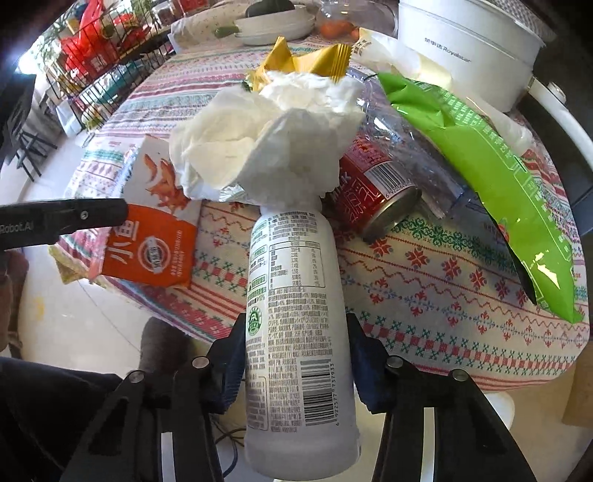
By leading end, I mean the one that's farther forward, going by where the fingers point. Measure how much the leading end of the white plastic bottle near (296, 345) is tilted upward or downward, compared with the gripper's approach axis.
up by 43 degrees
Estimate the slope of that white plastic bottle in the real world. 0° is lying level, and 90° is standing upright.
14 degrees
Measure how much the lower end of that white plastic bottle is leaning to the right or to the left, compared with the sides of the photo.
right by 3 degrees
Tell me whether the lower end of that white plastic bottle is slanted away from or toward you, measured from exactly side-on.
toward
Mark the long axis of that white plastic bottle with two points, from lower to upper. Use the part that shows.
(304, 480) and (289, 205)
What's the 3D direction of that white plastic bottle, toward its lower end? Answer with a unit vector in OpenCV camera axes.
x=0.05, y=0.80, z=-0.60
